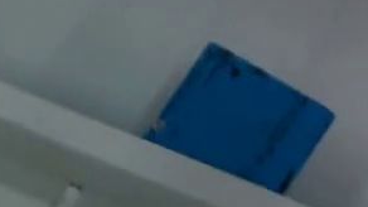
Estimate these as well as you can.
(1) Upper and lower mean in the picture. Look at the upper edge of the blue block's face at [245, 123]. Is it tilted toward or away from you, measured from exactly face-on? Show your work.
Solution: Normal (right, down, forward): [0.11, -0.42, -0.90]
Result: Away
